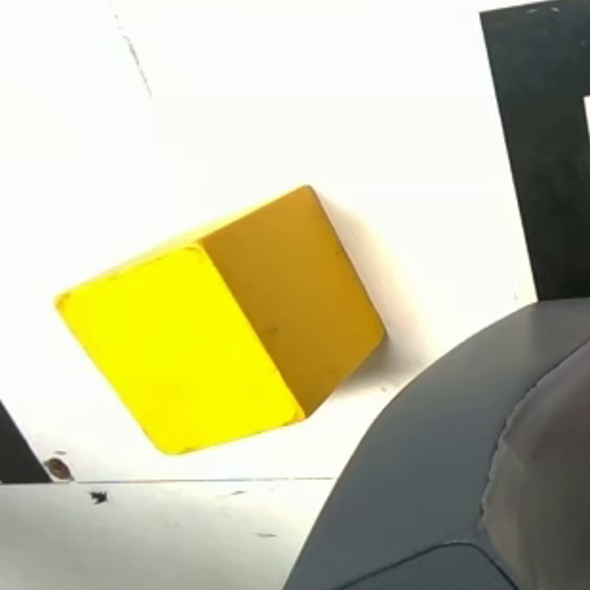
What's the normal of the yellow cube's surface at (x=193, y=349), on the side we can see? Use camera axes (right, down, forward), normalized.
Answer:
(-0.47, 0.39, -0.79)
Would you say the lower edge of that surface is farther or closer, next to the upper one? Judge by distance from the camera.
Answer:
Farther.
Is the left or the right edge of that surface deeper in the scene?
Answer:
Left.
